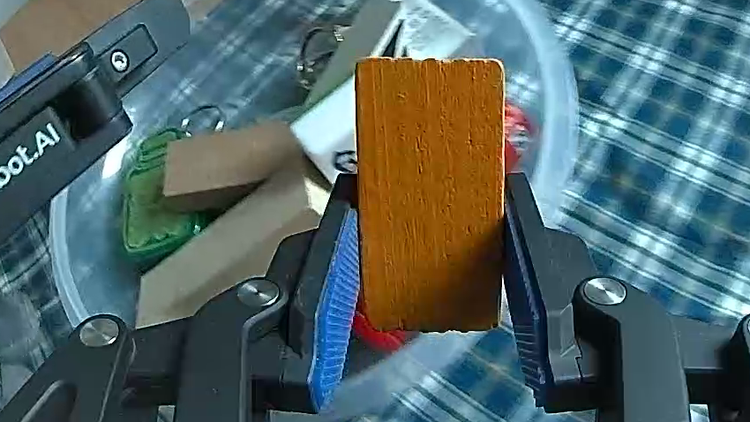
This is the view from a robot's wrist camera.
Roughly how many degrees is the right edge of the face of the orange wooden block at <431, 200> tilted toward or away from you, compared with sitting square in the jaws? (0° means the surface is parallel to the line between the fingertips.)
0°
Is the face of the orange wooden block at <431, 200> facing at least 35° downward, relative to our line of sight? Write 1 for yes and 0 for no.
0
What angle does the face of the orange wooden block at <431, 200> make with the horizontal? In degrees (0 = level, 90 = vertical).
43°
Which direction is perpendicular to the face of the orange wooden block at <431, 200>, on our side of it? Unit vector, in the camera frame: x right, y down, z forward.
x=-0.11, y=0.27, z=-0.96
